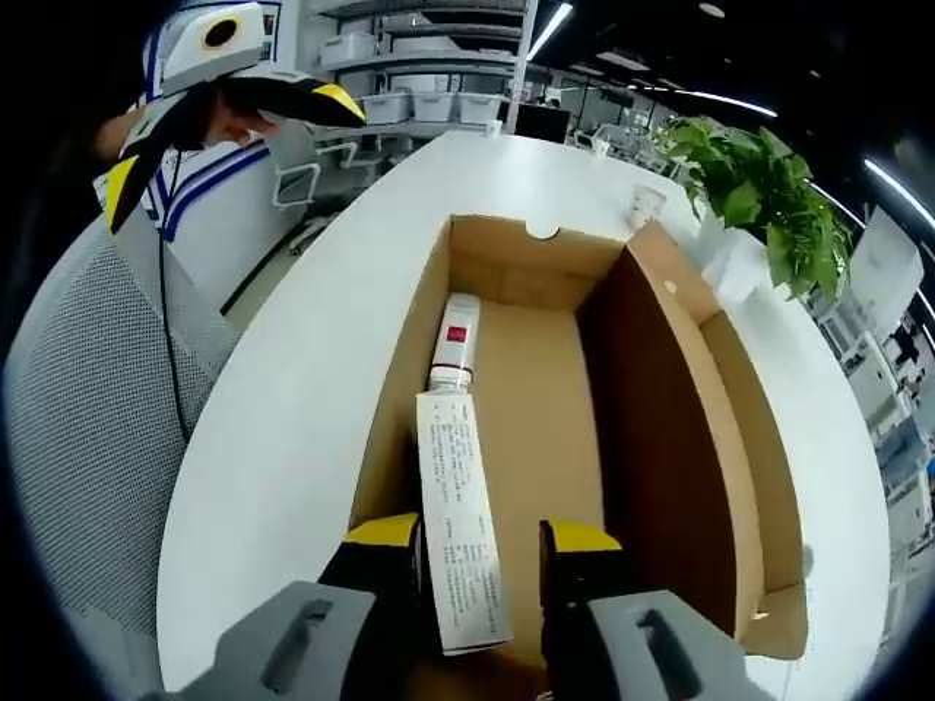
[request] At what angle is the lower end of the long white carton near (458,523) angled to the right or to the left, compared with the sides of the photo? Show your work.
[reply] Ends: lower (478,652); upper (442,390)
Result: 8° right.
